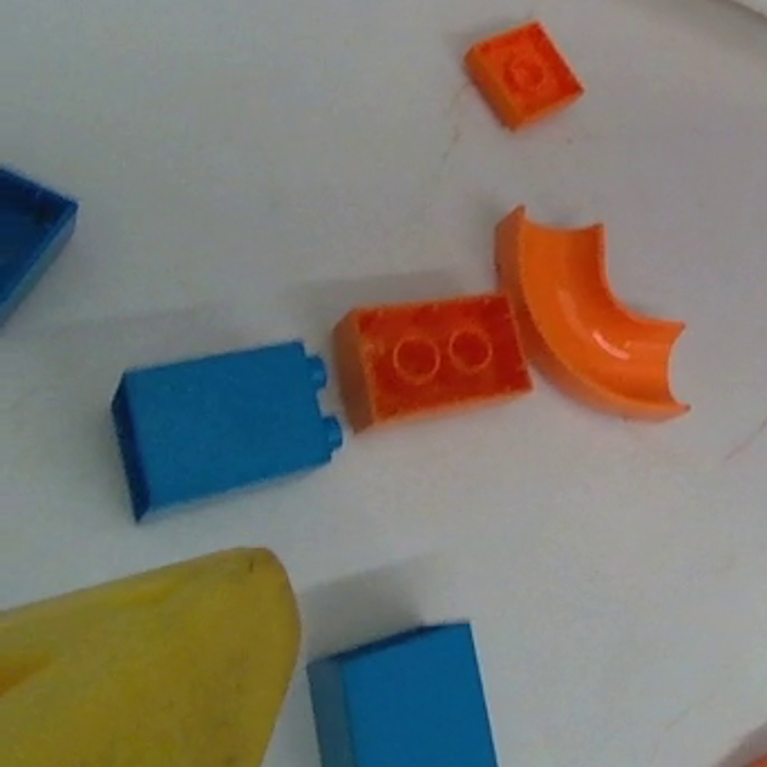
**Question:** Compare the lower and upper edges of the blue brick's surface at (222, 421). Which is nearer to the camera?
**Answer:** Lower

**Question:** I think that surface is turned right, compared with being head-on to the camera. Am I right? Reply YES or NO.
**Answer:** YES

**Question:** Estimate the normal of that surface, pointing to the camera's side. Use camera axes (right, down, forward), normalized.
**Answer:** [0.29, -0.21, -0.93]

